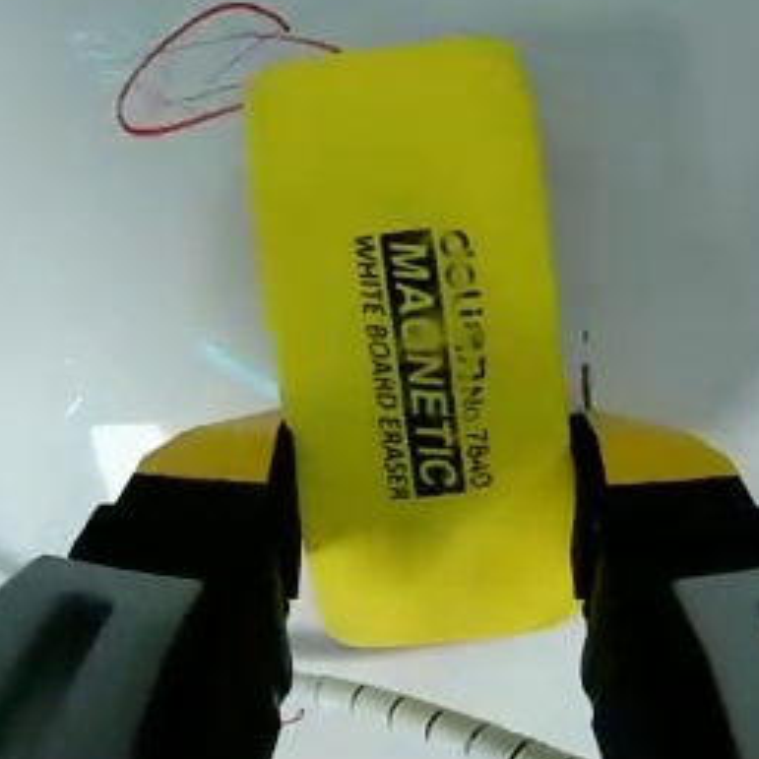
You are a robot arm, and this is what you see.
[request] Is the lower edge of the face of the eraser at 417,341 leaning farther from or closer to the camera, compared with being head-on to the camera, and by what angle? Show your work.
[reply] Normal (right, down, forward): [-0.09, 0.21, -0.97]
Result: 9° farther from the camera.
